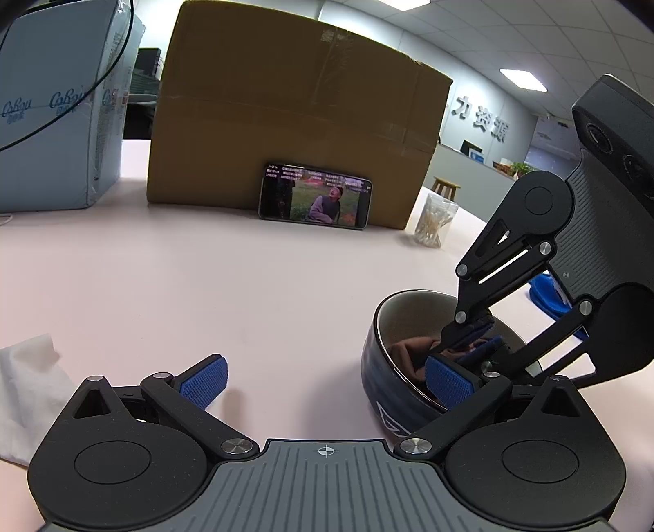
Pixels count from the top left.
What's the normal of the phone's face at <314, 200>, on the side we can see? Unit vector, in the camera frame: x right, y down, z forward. [0.38, 0.23, -0.89]
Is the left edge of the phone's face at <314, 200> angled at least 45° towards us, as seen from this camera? Nope
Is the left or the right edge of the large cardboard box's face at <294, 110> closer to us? Left
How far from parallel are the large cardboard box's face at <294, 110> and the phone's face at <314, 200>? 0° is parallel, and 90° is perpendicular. 15°
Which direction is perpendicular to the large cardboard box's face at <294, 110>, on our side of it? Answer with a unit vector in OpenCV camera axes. [0.33, 0.48, -0.81]
